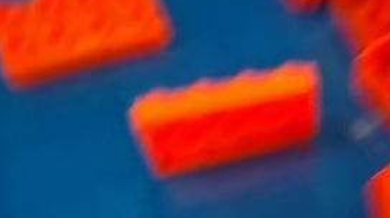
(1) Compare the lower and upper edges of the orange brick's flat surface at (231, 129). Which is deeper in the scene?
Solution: The lower edge
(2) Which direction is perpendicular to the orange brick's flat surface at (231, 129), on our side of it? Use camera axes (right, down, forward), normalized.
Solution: (0.17, 0.62, -0.76)
